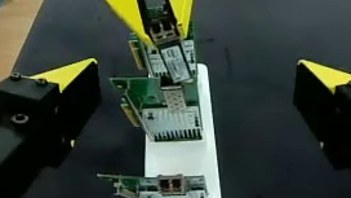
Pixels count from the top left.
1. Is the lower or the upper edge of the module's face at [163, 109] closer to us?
upper
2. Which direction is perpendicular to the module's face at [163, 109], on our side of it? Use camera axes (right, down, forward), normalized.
x=-0.01, y=0.84, z=-0.55
